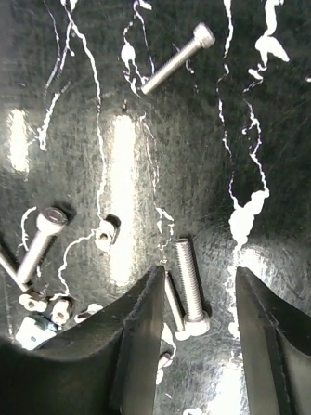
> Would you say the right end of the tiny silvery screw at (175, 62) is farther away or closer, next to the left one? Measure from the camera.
closer
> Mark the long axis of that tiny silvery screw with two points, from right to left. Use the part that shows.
(210, 30) and (143, 92)
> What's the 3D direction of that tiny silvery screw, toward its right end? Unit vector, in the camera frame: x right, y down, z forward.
(0.72, -0.54, -0.44)
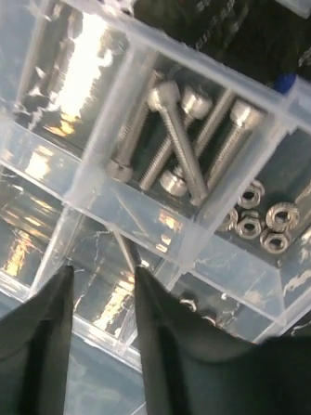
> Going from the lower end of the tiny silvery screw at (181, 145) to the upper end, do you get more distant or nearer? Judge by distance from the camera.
nearer
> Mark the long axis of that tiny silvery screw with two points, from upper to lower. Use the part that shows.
(158, 84) and (204, 203)
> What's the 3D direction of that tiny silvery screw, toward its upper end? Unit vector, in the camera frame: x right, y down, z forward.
(-0.38, -0.86, -0.36)
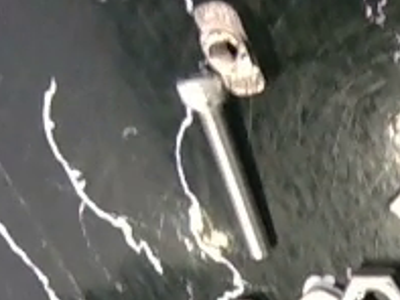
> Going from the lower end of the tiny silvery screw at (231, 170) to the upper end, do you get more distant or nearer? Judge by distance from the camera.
nearer
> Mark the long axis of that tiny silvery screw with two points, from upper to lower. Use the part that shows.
(197, 75) and (263, 258)
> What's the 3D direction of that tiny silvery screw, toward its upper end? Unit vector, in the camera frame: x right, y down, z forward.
(-0.30, -0.94, -0.17)
